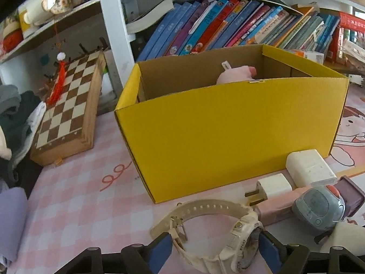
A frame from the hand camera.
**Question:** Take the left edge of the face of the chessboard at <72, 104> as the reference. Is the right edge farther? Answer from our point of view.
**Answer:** No.

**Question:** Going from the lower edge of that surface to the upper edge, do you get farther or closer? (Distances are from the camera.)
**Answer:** Farther.

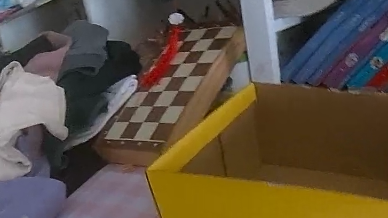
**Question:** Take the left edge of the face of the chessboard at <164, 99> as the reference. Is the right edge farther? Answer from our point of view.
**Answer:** No.

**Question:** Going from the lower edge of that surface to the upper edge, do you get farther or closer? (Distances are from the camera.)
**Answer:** Farther.

